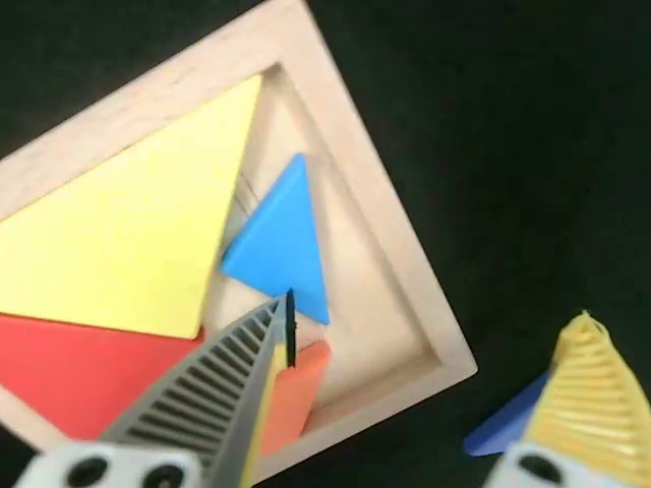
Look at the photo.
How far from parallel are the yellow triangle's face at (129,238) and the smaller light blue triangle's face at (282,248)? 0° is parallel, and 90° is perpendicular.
3 degrees
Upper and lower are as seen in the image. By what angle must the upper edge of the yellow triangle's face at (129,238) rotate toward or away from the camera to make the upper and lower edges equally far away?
Turn it 25 degrees away from the camera
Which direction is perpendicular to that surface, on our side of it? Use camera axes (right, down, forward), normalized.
(0.18, 0.42, -0.89)
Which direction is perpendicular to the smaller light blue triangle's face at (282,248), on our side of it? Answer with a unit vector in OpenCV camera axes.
(0.20, 0.45, -0.87)
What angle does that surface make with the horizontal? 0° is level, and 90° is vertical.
3 degrees
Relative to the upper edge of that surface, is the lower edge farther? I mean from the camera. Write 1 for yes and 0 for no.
1
